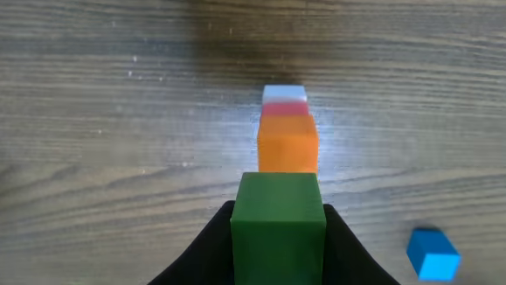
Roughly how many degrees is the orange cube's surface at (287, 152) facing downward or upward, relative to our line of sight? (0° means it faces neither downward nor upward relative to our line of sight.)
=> downward by 23 degrees
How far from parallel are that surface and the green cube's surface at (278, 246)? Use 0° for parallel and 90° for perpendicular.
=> 4 degrees
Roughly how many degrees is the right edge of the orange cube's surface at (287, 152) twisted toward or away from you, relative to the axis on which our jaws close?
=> toward me by 2 degrees
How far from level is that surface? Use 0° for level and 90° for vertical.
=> 4 degrees
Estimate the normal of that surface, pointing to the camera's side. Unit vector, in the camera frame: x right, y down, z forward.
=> [-0.13, 0.36, -0.92]
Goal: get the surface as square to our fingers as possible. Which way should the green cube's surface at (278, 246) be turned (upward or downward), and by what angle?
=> turn it downward by 13 degrees
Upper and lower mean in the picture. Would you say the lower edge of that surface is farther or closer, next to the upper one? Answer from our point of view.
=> farther
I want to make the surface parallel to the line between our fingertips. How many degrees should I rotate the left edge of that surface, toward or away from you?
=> turn it toward me by 1 degree
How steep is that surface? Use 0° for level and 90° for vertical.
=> 7 degrees
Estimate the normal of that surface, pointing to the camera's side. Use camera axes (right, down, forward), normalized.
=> [-0.10, 0.30, -0.95]
